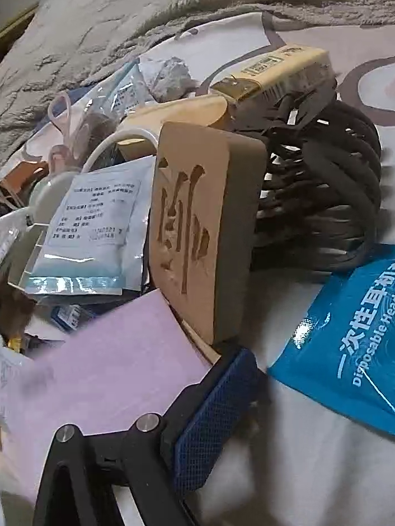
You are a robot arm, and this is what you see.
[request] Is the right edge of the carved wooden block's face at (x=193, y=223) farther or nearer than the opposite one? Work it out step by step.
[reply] Normal (right, down, forward): x=-0.87, y=0.15, z=-0.47
Result: nearer
